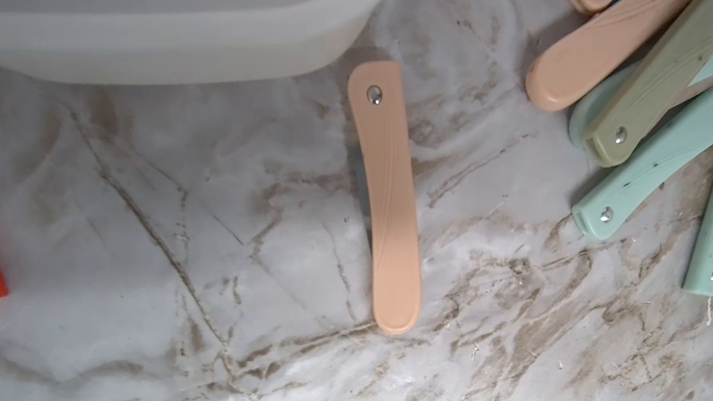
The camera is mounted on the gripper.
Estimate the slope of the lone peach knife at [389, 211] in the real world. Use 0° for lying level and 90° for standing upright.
2°
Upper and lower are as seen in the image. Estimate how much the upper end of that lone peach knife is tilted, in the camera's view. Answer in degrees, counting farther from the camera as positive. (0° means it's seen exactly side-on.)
3
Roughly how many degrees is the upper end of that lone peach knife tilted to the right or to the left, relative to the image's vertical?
left by 5°
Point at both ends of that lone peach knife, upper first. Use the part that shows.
[376, 61] and [399, 334]
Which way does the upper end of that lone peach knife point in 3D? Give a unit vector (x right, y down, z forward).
(-0.08, -0.99, 0.09)
